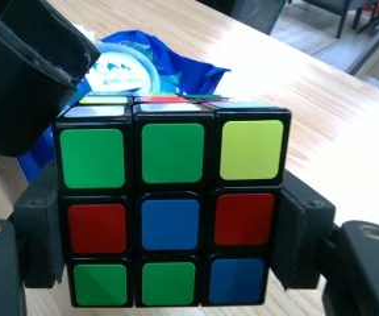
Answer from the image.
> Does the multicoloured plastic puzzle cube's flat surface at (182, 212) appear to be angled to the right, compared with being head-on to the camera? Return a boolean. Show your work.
Normal (right, down, forward): (0.22, 0.27, -0.94)
Result: True
